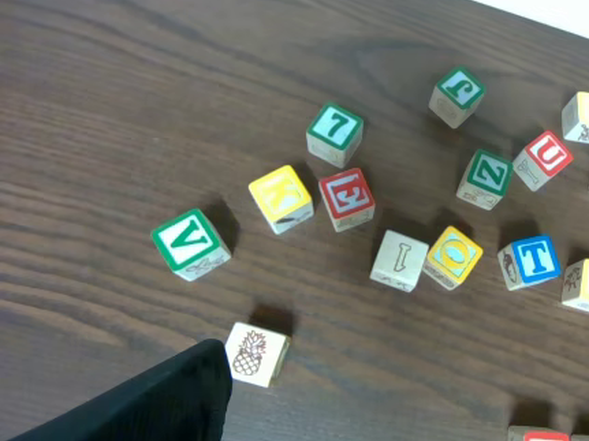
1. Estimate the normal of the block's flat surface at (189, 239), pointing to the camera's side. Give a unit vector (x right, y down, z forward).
[-0.08, -0.29, -0.95]
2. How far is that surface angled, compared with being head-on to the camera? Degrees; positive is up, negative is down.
15
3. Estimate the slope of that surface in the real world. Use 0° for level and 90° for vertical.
1 degree
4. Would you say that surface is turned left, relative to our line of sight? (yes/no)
yes
